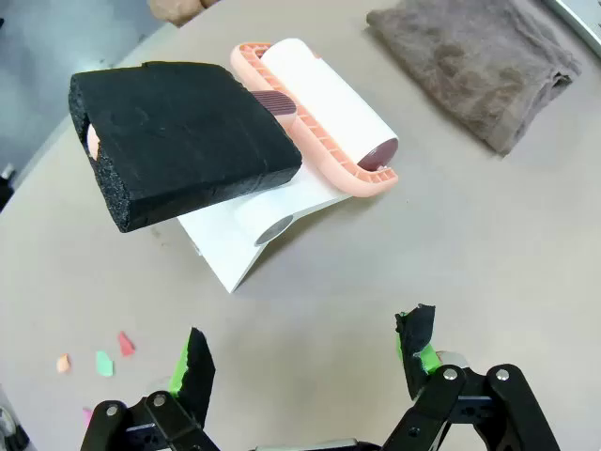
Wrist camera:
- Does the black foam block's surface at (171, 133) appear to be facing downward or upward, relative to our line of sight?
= Upward
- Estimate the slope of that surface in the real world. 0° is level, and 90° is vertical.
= 45 degrees
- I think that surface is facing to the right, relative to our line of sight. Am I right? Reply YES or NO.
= YES
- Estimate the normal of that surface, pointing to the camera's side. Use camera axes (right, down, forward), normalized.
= x=0.50, y=-0.51, z=-0.70
